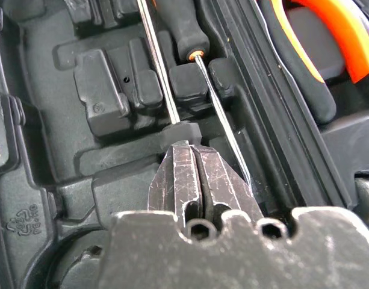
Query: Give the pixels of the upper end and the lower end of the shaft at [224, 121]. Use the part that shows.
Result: [197, 55] and [251, 187]
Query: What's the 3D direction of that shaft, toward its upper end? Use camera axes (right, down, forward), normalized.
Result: x=-0.34, y=-0.92, z=0.18
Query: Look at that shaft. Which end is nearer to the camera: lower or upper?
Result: Lower.
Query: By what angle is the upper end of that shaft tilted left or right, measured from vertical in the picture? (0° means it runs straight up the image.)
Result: Left by 22°.
